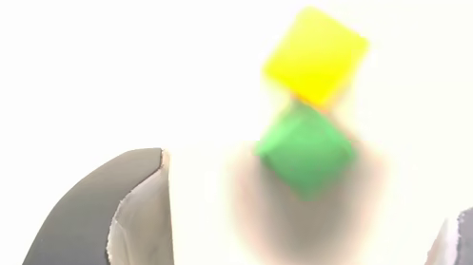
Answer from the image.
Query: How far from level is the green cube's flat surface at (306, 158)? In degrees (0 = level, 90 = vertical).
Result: 4 degrees.
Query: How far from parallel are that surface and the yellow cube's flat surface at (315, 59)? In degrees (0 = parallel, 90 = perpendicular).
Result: 0 degrees.
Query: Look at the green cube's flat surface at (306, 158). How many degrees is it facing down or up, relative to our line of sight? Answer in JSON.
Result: {"direction": "down", "degrees": 15}
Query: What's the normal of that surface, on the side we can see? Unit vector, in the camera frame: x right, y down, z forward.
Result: x=-0.06, y=0.18, z=-0.98
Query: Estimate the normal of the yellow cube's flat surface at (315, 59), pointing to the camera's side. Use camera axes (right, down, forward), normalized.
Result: x=-0.07, y=0.18, z=-0.98
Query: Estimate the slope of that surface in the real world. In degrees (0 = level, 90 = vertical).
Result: 4 degrees.
